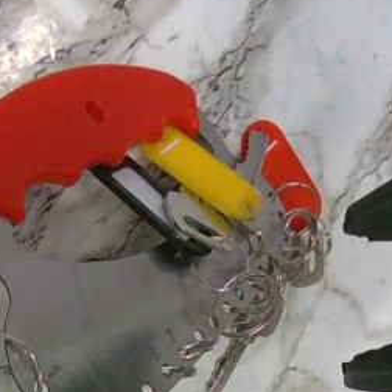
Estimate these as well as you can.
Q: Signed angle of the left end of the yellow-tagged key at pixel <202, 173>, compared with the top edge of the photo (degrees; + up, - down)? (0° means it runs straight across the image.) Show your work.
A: Ends: left <147, 132>; right <255, 213>
Result: 37
